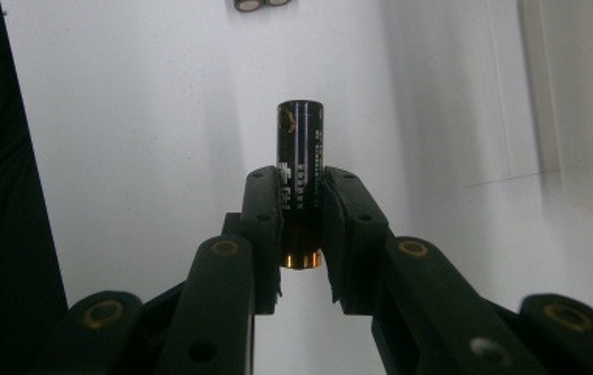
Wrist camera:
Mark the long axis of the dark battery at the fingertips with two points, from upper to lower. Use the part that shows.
(300, 100) and (303, 268)

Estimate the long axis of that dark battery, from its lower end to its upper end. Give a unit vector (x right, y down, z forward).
(-0.02, -1.00, -0.08)

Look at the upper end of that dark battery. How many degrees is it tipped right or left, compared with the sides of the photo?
left by 1°

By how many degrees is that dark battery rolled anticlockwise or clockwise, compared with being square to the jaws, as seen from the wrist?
anticlockwise by 2°

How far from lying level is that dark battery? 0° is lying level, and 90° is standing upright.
1°

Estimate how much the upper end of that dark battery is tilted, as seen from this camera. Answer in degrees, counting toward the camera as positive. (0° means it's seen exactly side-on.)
4

